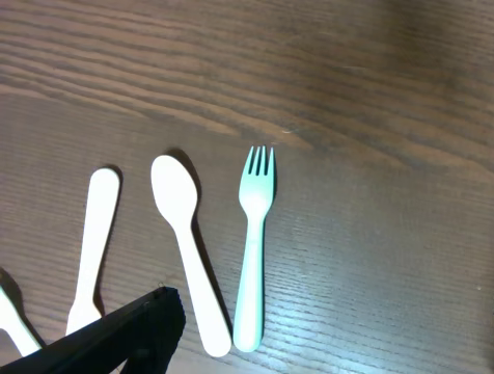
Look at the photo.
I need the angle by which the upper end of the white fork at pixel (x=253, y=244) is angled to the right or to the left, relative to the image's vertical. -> 4 degrees to the right
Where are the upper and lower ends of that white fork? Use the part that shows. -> (x=260, y=146) and (x=247, y=351)
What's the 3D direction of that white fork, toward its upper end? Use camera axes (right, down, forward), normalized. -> x=0.06, y=-1.00, z=-0.06
